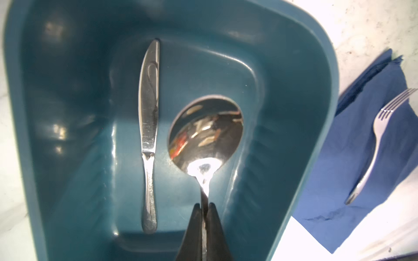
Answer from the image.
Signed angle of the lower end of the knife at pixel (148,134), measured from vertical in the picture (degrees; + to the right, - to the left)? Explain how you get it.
Ends: lower (148,234); upper (148,38)
Result: 0

